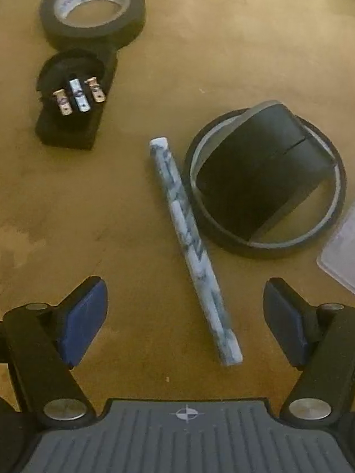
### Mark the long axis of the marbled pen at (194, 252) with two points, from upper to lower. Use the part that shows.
(155, 138) and (234, 365)

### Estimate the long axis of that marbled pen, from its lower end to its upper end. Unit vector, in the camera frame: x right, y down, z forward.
[-0.31, -0.92, 0.26]

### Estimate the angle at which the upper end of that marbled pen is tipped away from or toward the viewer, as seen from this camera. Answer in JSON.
{"direction": "away", "degrees": 13}

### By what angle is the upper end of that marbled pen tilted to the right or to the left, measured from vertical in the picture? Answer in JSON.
{"direction": "left", "degrees": 19}

